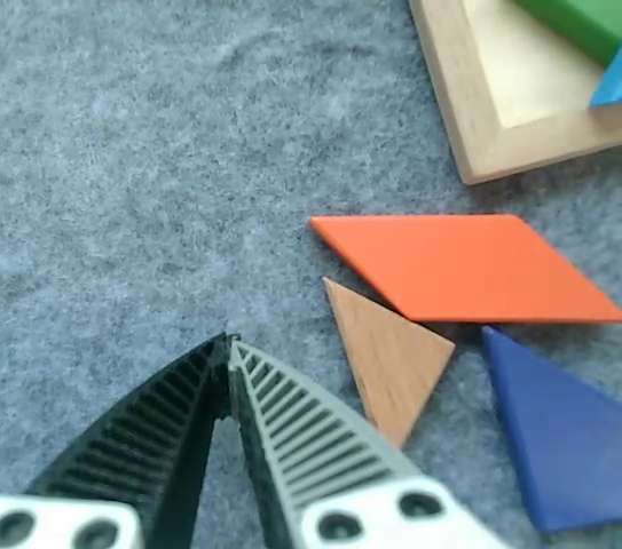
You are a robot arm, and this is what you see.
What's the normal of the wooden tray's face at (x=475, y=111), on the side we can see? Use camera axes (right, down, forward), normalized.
[-0.02, -0.08, -1.00]
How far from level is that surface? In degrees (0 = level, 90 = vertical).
0°.
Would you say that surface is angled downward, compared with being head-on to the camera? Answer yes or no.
No.
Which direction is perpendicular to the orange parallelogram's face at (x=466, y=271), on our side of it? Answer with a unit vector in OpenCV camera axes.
[-0.01, -0.09, -1.00]
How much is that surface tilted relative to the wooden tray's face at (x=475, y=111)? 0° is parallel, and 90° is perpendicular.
1°.
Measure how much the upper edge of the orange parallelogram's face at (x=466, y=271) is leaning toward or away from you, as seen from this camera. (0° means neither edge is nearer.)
6° away.
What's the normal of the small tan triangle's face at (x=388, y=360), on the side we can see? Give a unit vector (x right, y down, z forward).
[0.00, -0.08, -1.00]
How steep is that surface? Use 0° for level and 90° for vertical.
1°.
